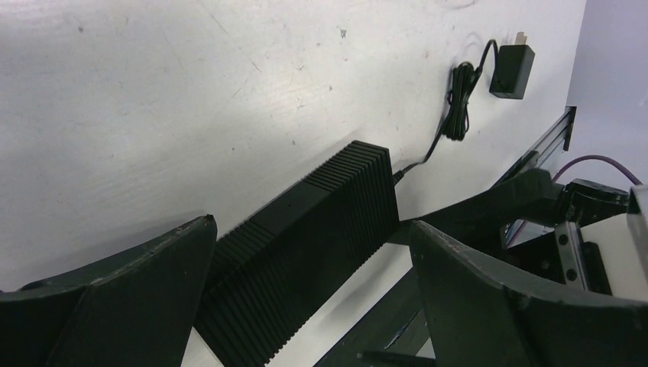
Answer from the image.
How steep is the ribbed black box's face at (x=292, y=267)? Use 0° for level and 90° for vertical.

2°

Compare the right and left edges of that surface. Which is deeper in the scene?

Right

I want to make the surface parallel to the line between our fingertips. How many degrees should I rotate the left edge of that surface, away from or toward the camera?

Turn it 44° away from the camera

